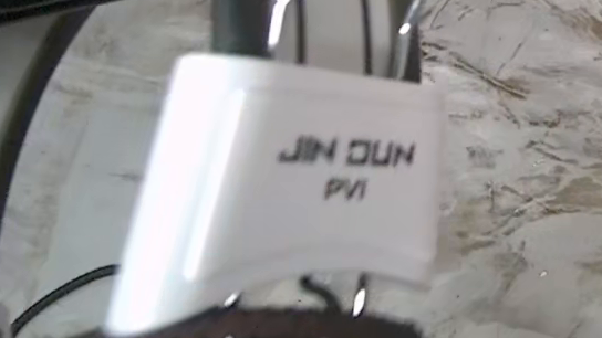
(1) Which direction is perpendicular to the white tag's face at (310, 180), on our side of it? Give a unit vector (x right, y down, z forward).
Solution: x=0.48, y=0.04, z=-0.88
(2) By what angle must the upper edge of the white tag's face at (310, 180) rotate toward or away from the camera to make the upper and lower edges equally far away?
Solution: Turn it away from the camera by 3°.
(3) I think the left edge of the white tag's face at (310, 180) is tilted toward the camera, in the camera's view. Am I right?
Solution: Yep.
